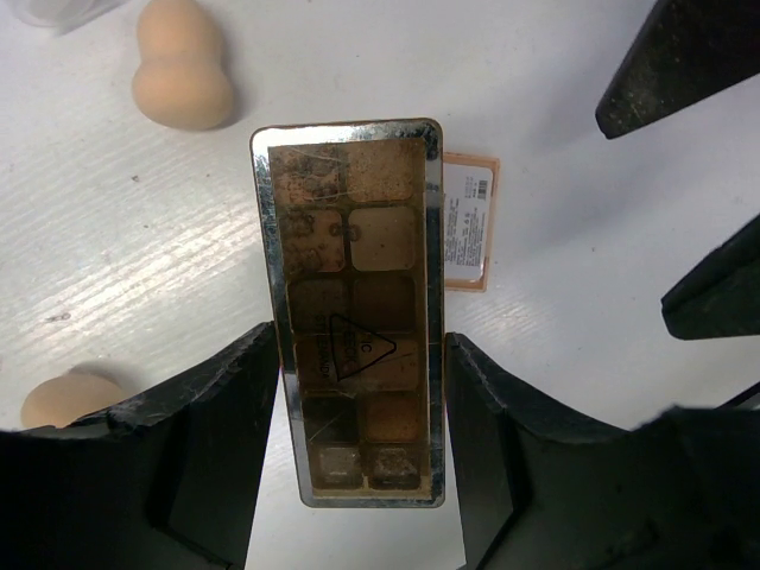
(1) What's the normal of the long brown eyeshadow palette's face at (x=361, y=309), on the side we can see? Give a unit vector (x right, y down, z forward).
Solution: [-0.03, 0.29, -0.96]
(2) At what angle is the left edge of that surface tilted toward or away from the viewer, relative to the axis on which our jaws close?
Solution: 1° away.
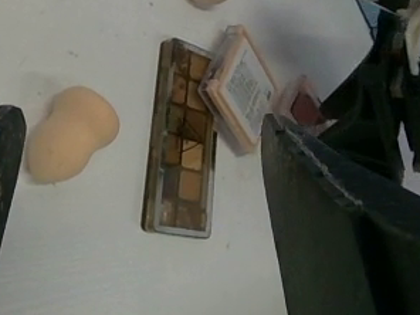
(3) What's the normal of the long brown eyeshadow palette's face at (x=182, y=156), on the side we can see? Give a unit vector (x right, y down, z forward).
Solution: [0.72, -0.04, -0.69]
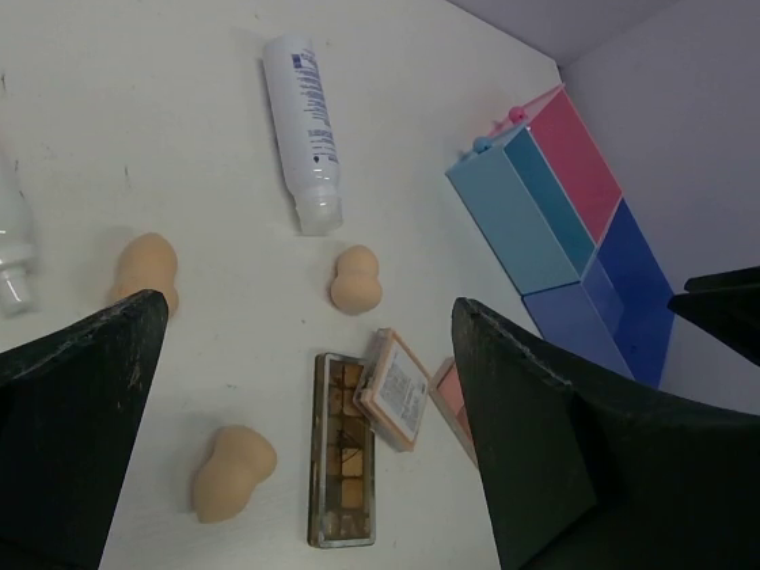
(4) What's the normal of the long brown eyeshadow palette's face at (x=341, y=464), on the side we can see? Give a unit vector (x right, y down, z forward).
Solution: [0.69, -0.22, -0.69]
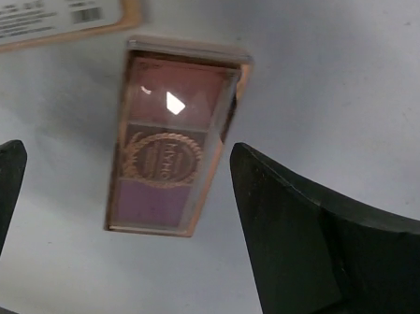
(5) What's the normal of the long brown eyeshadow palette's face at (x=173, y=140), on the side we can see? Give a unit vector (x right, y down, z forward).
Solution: [0.17, 0.68, -0.71]
